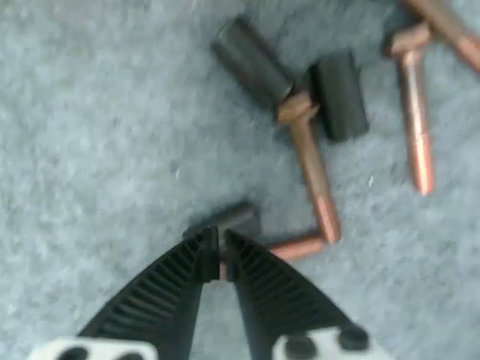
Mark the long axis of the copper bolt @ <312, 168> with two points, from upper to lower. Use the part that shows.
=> <290, 96> and <335, 242>
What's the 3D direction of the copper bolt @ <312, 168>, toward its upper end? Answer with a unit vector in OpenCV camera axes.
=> x=-0.35, y=-0.85, z=-0.39
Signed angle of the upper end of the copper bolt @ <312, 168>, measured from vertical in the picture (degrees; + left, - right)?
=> 17
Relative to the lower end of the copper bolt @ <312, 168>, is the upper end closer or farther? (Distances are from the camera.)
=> Closer.
